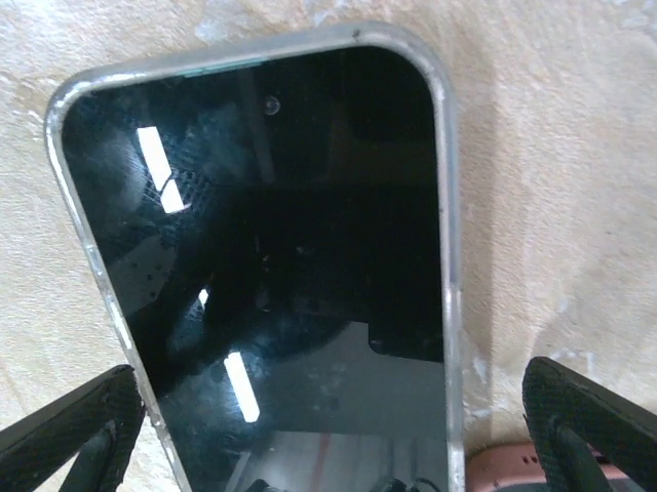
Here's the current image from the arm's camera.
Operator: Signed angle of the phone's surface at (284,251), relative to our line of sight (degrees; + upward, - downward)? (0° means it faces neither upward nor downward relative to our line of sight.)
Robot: -22
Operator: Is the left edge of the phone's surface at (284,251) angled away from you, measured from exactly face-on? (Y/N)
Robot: Y
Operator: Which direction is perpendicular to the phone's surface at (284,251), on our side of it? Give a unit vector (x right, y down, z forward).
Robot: [-0.07, 0.36, -0.93]
